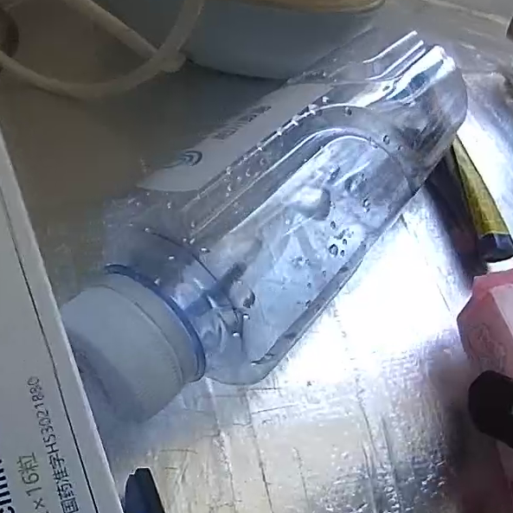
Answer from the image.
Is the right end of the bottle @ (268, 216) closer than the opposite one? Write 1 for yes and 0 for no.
0

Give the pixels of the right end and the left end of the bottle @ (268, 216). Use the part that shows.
(440, 45) and (87, 387)

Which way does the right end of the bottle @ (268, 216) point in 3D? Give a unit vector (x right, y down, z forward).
(0.59, -0.58, 0.56)

